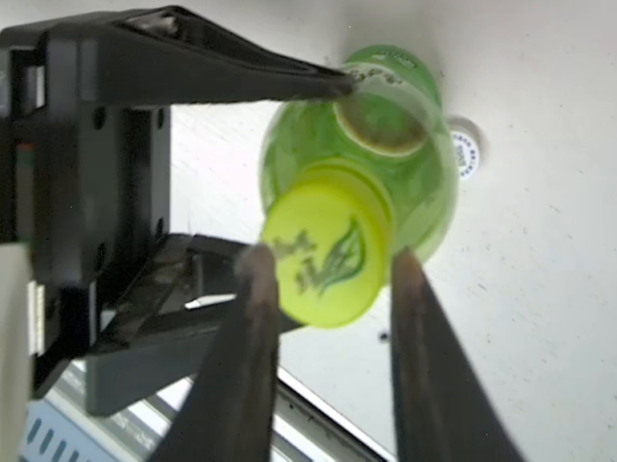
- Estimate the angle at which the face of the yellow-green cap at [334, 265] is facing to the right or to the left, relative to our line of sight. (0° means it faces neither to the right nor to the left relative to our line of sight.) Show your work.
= Normal (right, down, forward): x=-0.10, y=0.34, z=-0.93
Result: 3 degrees to the left
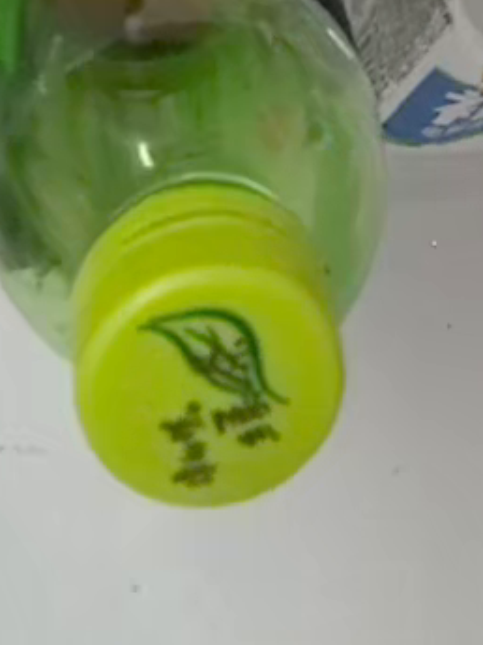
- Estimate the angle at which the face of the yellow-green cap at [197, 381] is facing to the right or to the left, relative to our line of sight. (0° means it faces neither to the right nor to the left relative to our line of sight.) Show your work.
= Normal (right, down, forward): x=0.06, y=0.53, z=-0.84
Result: 2 degrees to the right
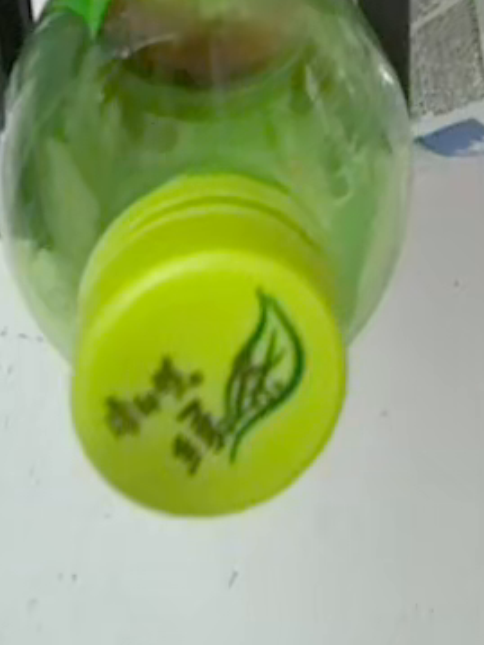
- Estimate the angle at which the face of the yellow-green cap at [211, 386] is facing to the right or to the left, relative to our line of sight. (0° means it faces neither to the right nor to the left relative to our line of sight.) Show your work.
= Normal (right, down, forward): x=0.04, y=0.48, z=-0.88
Result: 1 degree to the right
